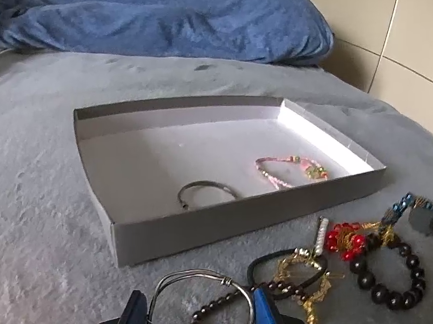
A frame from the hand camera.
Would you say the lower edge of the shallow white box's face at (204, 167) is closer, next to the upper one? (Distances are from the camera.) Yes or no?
Yes.
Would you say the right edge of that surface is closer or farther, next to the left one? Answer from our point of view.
Farther.
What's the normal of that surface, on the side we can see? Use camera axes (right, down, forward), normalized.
x=0.16, y=-0.85, z=-0.50
